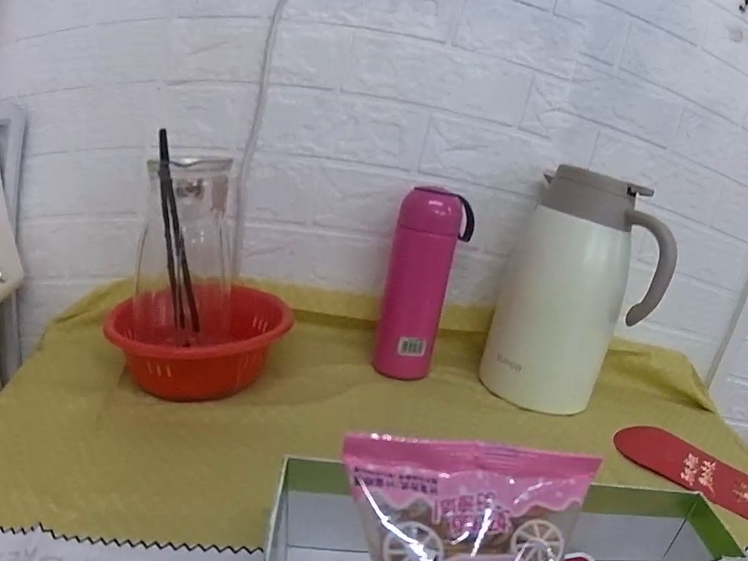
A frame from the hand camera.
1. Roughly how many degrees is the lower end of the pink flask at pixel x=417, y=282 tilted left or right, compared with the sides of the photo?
15° left
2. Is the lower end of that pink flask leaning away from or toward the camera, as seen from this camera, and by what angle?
11° away
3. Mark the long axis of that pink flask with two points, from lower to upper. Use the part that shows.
x=393, y=377 and x=443, y=188
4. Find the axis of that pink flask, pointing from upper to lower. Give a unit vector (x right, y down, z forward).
(-0.21, 0.96, 0.20)
